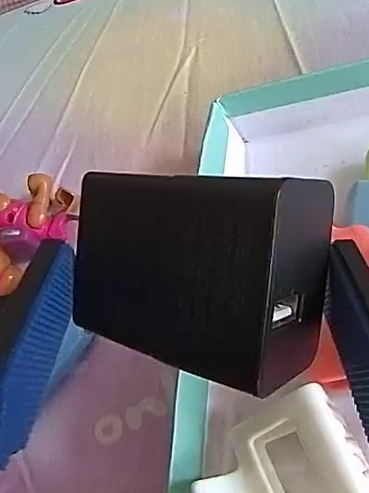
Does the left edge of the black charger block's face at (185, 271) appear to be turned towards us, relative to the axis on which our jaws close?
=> nope
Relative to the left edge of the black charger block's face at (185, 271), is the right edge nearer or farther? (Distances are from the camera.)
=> nearer
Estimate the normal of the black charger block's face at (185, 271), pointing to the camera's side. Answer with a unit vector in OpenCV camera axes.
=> [-0.56, 0.04, -0.83]
